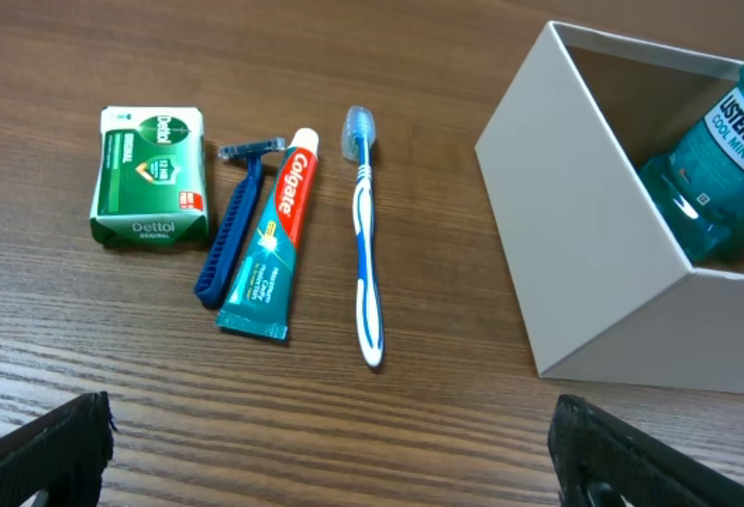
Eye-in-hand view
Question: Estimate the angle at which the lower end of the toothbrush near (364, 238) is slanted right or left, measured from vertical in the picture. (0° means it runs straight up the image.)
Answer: Right by 4 degrees

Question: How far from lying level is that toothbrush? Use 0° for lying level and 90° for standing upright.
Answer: 3 degrees

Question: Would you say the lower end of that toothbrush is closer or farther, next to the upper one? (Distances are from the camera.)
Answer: Closer

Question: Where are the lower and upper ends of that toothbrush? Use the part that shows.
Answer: (373, 368) and (356, 106)

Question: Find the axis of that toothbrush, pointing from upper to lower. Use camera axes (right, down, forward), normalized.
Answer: x=0.06, y=0.83, z=-0.55

